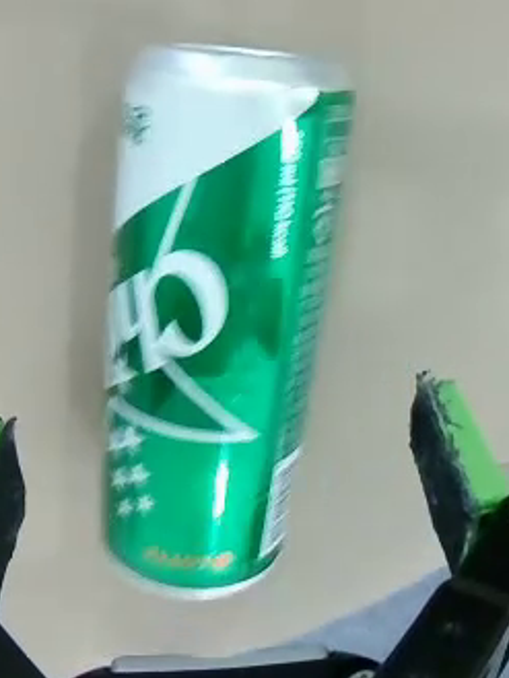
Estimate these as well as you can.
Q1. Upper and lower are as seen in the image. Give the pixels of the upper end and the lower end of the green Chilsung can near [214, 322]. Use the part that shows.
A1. [241, 48] and [186, 595]

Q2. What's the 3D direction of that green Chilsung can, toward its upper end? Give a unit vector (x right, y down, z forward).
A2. [0.11, -0.92, -0.38]

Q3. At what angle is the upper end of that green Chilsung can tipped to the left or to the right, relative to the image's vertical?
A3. 6° right.

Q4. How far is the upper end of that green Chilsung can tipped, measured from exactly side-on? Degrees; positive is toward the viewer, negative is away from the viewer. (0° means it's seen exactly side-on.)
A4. 25

